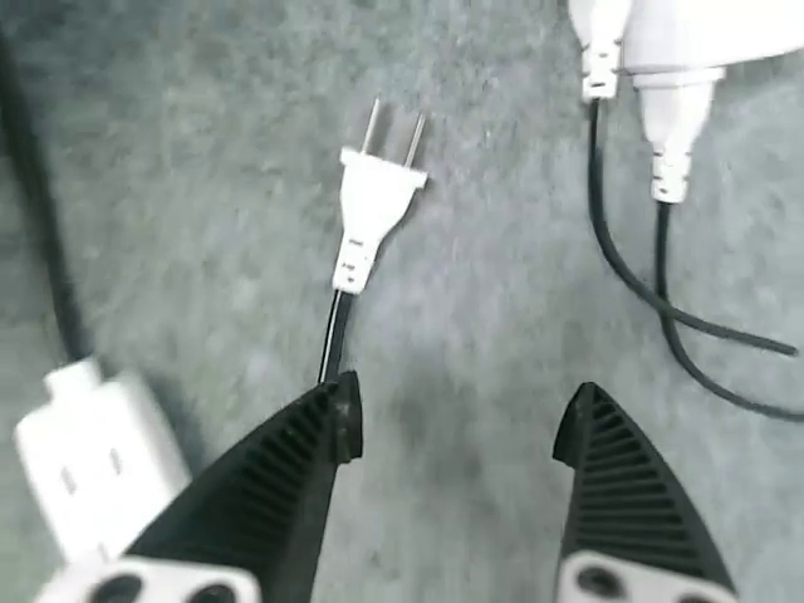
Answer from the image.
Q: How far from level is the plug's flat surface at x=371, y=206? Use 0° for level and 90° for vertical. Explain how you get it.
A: Normal (right, down, forward): (0.14, 0.23, -0.96)
Up: (0.23, 0.17, -0.96)
Result: 6°
